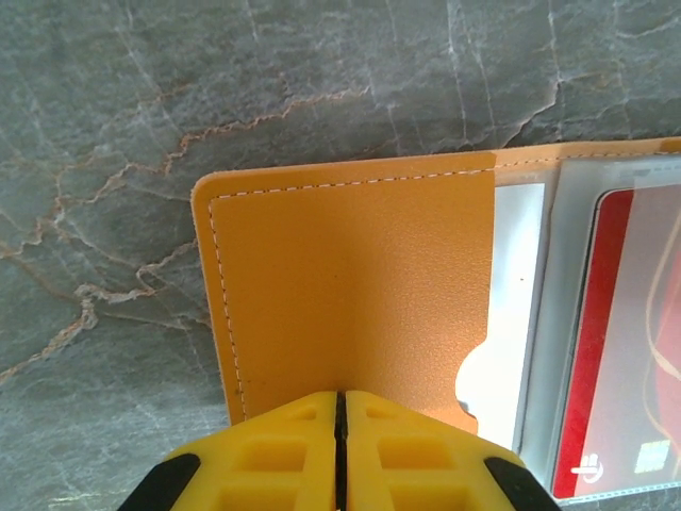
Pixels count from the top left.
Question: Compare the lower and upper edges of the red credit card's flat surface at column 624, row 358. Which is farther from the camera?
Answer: Lower.

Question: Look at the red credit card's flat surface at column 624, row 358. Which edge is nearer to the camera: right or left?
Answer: Left.

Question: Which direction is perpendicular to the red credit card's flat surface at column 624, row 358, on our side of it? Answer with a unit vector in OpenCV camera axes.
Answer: x=0.18, y=0.33, z=-0.93

